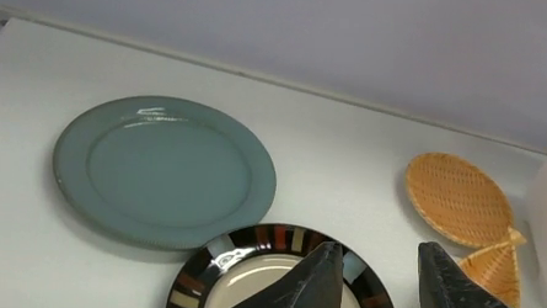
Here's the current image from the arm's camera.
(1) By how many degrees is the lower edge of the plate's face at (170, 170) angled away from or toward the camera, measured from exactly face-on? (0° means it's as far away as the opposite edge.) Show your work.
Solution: Normal (right, down, forward): (0.26, -0.69, -0.68)
Result: 42° toward the camera.
